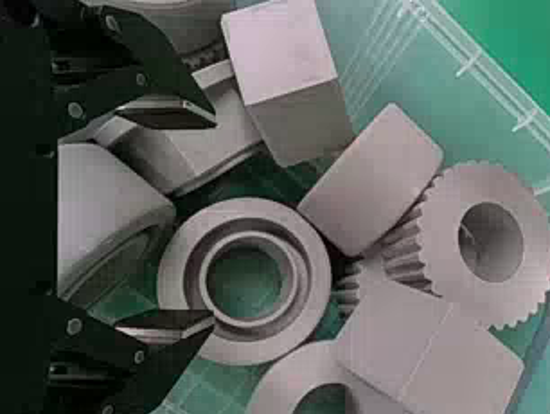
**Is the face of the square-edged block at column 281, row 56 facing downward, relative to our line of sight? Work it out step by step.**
Normal (right, down, forward): [-0.24, -0.13, -0.96]
Result: No

